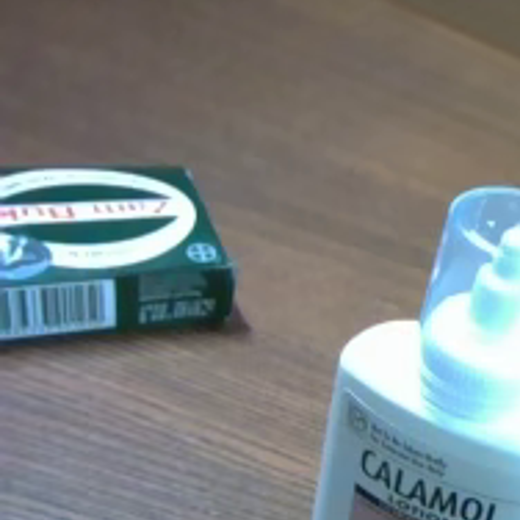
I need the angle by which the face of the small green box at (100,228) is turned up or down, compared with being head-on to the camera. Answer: Up by 53 degrees
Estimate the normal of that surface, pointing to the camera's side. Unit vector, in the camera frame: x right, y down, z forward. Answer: (0.05, -0.79, -0.62)
